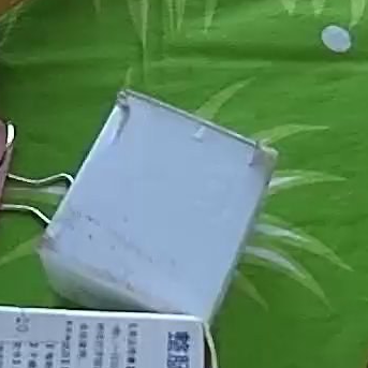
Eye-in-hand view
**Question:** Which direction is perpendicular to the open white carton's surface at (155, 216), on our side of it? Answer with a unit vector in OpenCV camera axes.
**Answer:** (0.08, -0.40, -0.92)

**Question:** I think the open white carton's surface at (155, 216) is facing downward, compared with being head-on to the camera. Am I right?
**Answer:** No.

